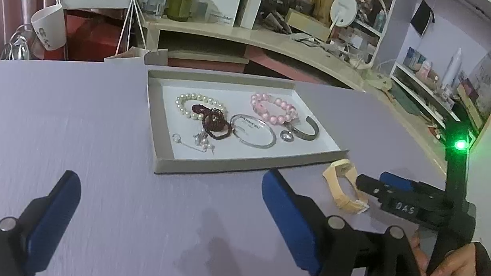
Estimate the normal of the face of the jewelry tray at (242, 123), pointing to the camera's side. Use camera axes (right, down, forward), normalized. [0.34, -0.70, -0.63]
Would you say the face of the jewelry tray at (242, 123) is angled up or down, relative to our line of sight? up
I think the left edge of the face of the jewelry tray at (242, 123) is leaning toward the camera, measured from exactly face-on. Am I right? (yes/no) yes
